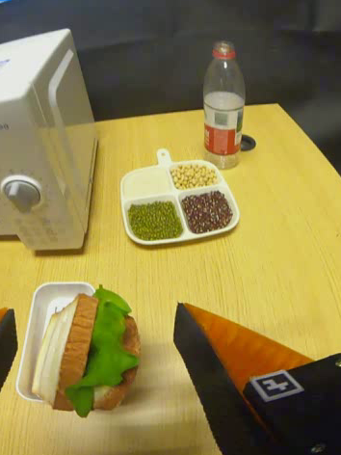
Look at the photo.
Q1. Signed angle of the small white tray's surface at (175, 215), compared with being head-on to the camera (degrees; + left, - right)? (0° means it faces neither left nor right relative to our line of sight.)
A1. 2

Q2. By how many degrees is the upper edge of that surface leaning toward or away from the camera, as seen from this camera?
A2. 40 degrees away from the camera

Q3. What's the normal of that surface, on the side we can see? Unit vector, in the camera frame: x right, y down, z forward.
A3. x=-0.04, y=-0.60, z=-0.80

